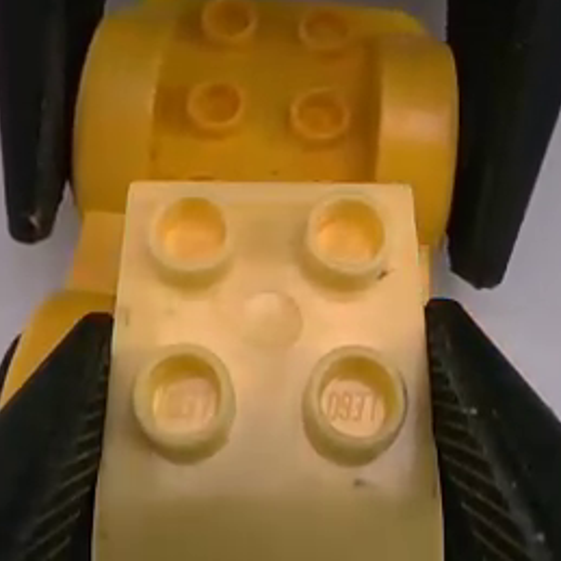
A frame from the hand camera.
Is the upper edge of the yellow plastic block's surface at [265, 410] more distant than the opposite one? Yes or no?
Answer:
yes
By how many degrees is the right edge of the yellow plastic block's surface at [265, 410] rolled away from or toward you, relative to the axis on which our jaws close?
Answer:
2° away
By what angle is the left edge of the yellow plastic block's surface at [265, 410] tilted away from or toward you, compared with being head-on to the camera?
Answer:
1° toward
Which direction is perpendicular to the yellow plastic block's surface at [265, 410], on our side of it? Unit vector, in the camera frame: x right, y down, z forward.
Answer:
x=0.04, y=-0.32, z=-0.95
